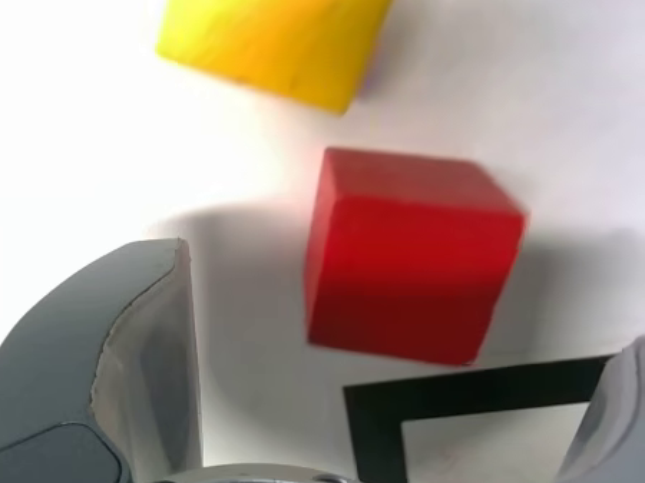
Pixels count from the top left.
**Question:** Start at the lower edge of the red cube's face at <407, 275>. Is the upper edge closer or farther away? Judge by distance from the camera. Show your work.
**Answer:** Normal (right, down, forward): x=0.03, y=0.35, z=-0.93
Result: Closer

